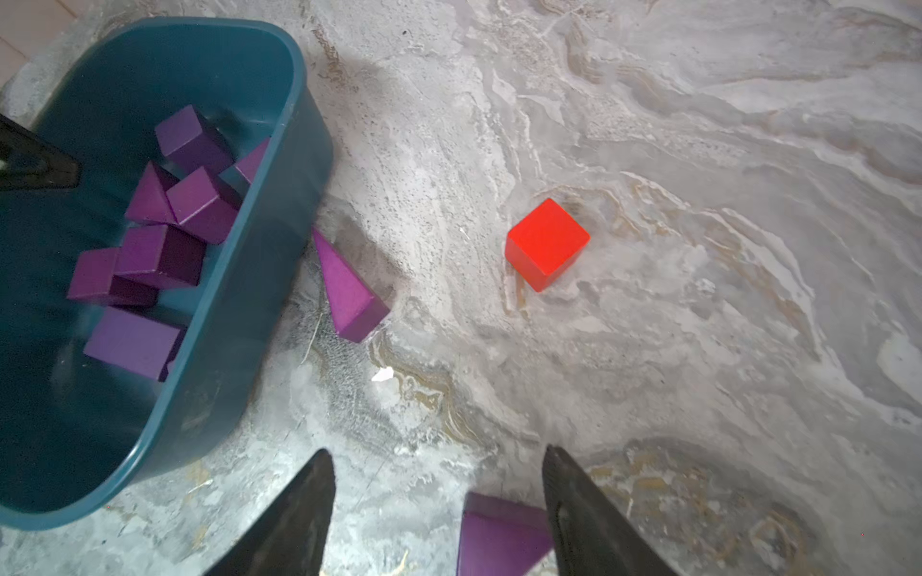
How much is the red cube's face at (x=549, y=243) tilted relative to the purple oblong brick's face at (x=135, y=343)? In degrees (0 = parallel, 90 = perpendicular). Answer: 3°.
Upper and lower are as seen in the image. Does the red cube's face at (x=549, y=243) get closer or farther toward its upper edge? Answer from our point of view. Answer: Farther.
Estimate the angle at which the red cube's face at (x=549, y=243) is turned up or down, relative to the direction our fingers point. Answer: Up by 41°.
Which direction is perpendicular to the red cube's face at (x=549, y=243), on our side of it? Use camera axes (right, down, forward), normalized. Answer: (-0.12, -0.24, -0.96)
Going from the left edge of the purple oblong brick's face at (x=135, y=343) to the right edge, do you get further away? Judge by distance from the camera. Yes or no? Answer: No.
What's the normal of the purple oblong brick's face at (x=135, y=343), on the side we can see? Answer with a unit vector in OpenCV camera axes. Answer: (-0.12, -0.29, -0.95)
